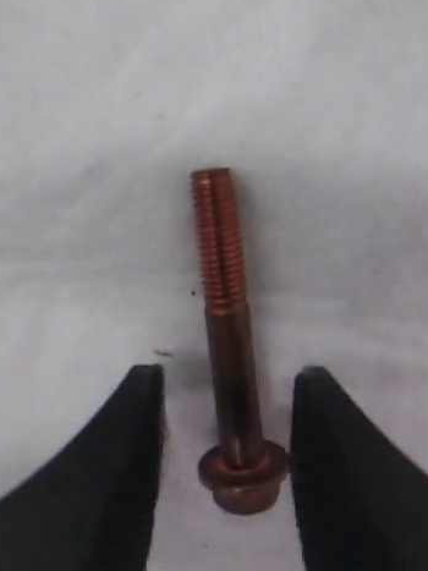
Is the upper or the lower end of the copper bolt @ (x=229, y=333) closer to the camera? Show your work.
Ends: lower (x=251, y=514); upper (x=210, y=169)
Axis, upper to lower (right, down, forward): (0.12, 0.96, 0.24)
Result: upper

